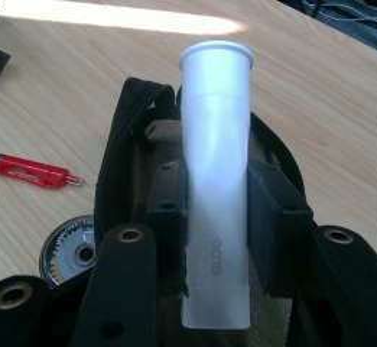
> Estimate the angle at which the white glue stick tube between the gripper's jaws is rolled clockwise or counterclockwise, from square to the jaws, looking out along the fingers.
1 degree clockwise.
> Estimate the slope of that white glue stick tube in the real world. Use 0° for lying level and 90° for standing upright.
28 degrees.
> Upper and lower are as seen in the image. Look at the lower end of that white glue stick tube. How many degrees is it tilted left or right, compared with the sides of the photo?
0 degrees.
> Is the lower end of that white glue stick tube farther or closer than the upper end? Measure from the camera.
Closer.
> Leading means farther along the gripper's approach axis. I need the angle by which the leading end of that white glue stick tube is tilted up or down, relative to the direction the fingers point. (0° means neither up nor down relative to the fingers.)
63 degrees up.
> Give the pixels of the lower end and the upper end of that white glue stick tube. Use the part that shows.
(216,329) and (216,41)
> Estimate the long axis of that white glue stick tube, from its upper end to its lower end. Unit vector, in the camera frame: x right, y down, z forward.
x=-0.01, y=0.99, z=-0.15
